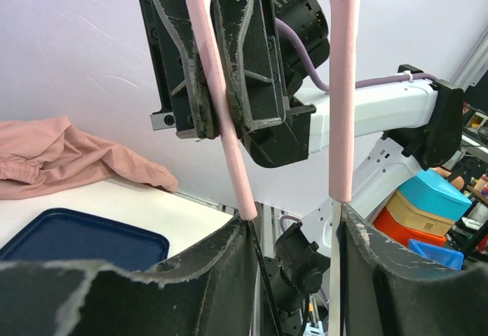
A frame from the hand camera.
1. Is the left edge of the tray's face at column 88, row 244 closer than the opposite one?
yes
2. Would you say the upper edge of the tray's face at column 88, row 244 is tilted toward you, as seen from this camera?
no
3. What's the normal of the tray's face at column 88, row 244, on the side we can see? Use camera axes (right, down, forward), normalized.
x=0.38, y=-0.83, z=-0.42
